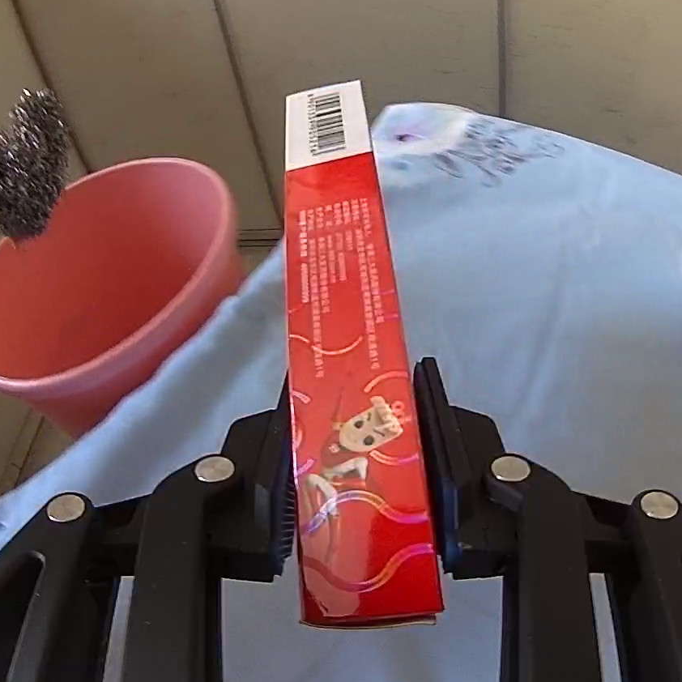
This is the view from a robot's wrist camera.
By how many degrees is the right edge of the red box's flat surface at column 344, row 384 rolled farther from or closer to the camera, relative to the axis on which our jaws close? closer to the camera by 10°
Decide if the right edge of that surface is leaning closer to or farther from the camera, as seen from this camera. closer to the camera
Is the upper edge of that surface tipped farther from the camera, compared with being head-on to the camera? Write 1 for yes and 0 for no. 1
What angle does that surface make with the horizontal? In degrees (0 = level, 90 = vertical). 10°
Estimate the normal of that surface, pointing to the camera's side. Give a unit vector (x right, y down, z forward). (-0.21, -0.42, -0.88)
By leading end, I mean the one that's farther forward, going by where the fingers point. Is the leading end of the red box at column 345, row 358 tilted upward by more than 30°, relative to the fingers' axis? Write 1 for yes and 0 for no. 1
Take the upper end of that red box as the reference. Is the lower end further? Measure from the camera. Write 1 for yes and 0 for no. 0
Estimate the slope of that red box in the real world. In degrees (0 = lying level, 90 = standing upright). 10°
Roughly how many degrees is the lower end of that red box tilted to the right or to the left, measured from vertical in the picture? to the right by 5°
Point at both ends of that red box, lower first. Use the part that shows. column 372, row 627 and column 323, row 84
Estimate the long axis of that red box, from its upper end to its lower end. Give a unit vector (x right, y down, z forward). (0.07, 0.89, -0.44)
